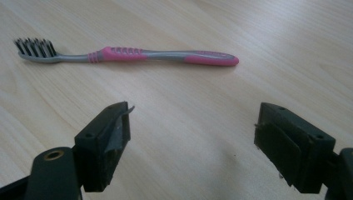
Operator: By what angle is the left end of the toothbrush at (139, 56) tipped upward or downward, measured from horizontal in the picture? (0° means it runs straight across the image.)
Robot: 0°
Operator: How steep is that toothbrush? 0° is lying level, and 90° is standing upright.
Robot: 2°
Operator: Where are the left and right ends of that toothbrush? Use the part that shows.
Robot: (16, 55) and (239, 57)
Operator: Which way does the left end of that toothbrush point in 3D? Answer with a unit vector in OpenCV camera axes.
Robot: x=-1.00, y=0.00, z=-0.03
